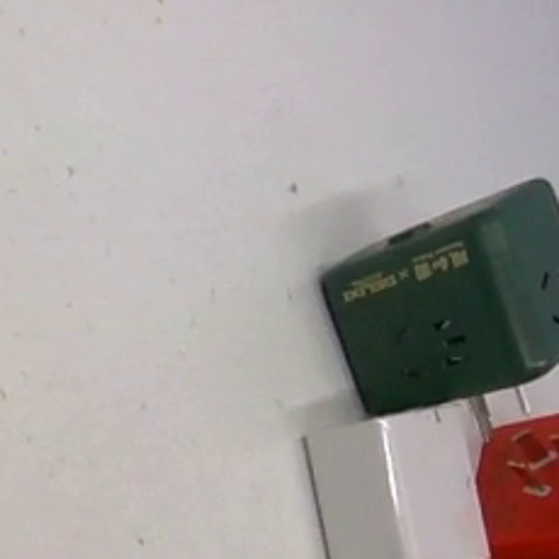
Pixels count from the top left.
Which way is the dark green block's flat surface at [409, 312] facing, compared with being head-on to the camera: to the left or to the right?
to the left
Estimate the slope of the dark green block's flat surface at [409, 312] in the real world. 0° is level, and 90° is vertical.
89°
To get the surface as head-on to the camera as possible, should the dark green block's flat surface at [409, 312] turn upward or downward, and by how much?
turn it upward by 15°
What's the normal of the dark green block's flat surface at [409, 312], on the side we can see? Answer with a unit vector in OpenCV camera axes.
x=-0.43, y=0.22, z=-0.88
